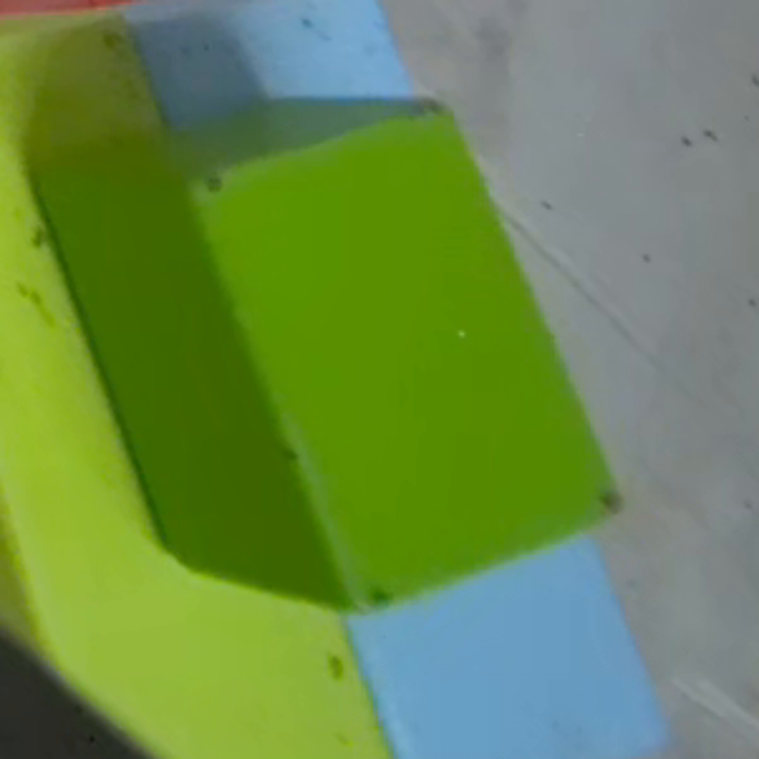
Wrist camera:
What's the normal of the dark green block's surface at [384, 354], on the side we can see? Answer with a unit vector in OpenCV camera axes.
x=0.78, y=-0.02, z=-0.63
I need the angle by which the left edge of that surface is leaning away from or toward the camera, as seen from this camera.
51° toward the camera.
